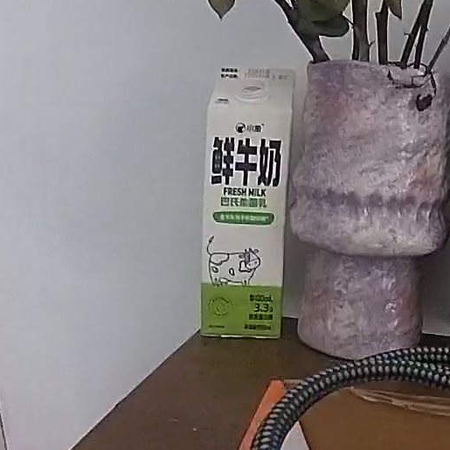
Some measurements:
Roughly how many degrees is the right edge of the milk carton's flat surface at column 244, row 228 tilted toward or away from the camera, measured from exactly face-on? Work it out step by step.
Normal (right, down, forward): [-0.11, 0.18, -0.98]
Result: toward the camera by 5 degrees

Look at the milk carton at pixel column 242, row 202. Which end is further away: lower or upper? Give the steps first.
Ends: upper column 250, row 67; lower column 239, row 338
Axis, lower to upper (right, down, forward): [0.02, -0.98, -0.17]
Result: the lower end

